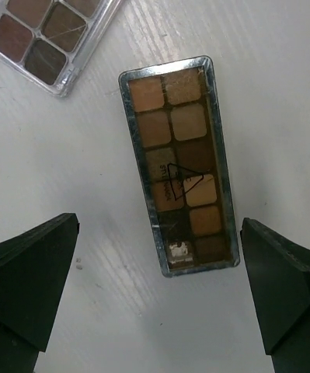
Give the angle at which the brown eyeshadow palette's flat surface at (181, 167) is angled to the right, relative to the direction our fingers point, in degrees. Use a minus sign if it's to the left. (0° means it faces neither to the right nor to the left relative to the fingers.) 0
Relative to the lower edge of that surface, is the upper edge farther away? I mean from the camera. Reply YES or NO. NO
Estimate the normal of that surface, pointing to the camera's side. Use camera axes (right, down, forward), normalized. x=-0.05, y=0.28, z=-0.96
